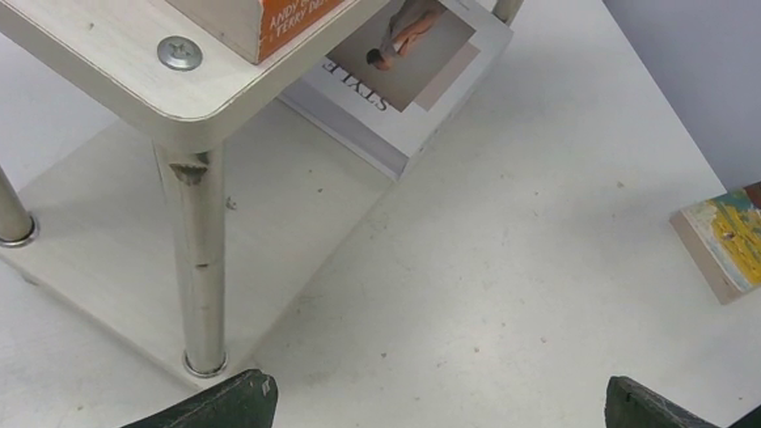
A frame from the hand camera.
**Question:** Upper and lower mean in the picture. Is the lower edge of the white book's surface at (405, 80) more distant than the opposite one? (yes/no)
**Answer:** No.

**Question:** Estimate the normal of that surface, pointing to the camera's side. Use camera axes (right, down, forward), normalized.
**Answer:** [0.25, -0.50, -0.83]

